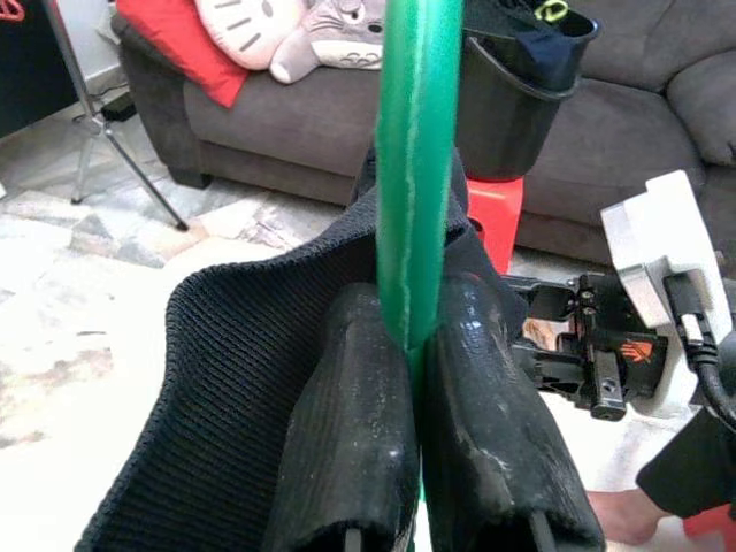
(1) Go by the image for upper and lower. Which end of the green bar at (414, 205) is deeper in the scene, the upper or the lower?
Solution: lower
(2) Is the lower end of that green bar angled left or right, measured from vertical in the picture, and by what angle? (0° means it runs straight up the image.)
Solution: left by 2°
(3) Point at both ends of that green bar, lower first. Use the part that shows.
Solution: (408, 387) and (421, 0)
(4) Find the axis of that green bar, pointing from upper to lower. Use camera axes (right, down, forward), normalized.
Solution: (0.00, 0.95, 0.31)
